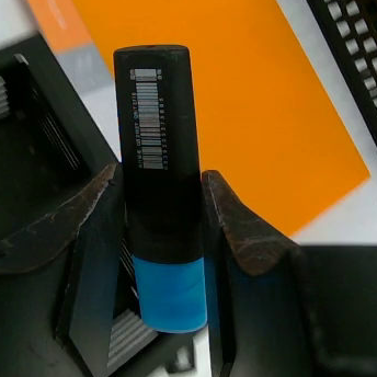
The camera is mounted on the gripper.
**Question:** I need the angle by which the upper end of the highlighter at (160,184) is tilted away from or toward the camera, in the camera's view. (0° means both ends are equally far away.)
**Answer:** Toward by 25°.

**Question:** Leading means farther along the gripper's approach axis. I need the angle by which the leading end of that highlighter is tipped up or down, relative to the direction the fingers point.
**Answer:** Up by 55°.

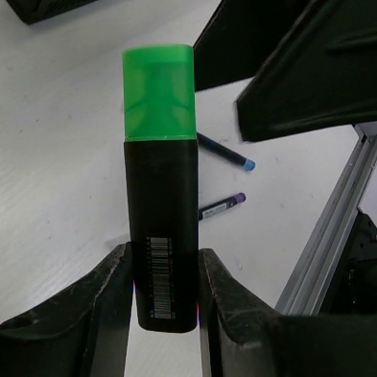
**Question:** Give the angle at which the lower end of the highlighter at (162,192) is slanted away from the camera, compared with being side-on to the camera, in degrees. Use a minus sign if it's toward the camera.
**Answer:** 7

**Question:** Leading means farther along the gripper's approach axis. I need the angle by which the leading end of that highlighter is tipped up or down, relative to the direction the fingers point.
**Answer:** Up by 49°.

